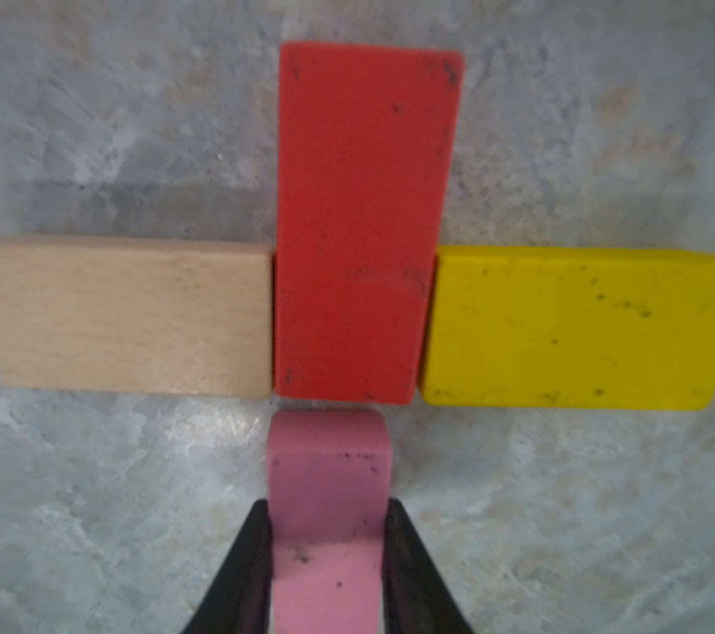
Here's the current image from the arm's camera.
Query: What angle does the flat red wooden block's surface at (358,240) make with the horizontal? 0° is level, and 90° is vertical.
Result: 1°
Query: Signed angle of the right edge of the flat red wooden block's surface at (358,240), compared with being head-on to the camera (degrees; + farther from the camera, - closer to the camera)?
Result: 4
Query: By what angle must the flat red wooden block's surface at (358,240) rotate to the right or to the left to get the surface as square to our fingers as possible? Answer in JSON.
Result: {"turn": "none", "degrees": 0}
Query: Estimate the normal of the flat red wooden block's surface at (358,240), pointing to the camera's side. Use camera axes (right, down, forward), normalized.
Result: [0.06, 0.33, -0.94]
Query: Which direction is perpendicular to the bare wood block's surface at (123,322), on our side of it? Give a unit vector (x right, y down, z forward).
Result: [0.07, 0.34, -0.94]
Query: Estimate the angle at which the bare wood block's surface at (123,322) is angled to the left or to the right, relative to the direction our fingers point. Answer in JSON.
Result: {"direction": "none", "degrees": 0}
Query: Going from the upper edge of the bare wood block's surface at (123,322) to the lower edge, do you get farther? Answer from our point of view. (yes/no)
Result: yes
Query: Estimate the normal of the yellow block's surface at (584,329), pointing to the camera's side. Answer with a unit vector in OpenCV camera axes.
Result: [0.06, 0.33, -0.94]
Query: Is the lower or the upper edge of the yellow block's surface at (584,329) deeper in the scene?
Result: lower
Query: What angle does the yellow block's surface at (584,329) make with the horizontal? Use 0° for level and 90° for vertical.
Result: 0°
